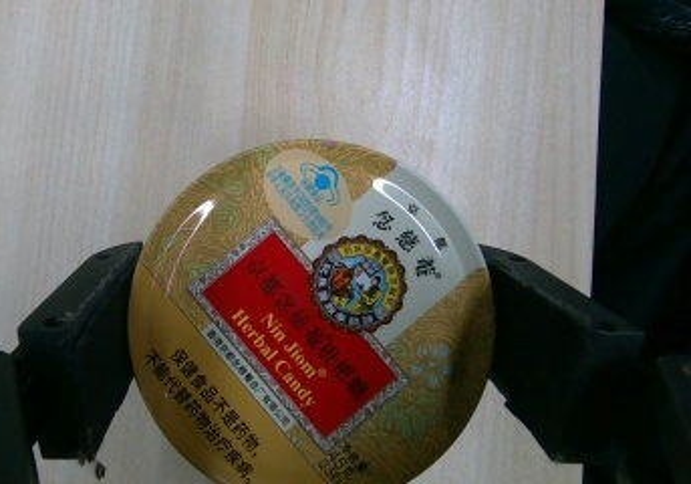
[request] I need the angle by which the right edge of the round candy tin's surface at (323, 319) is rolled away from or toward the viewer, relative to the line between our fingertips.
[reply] 0 degrees
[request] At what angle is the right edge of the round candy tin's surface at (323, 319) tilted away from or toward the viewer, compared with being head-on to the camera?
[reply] away by 8 degrees
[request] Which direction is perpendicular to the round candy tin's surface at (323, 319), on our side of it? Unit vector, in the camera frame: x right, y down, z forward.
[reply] [0.18, 0.01, -0.98]
